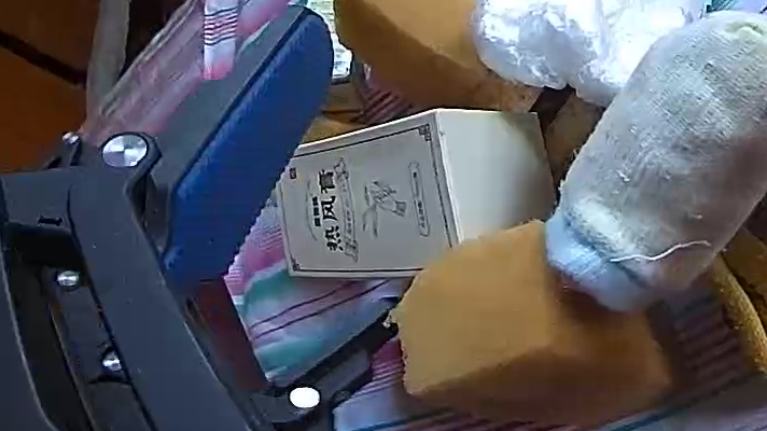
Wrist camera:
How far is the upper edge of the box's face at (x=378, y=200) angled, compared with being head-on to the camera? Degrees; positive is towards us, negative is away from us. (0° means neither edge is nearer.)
5
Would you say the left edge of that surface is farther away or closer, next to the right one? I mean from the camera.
farther away
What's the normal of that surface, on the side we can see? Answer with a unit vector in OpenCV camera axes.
(-0.76, 0.07, -0.64)
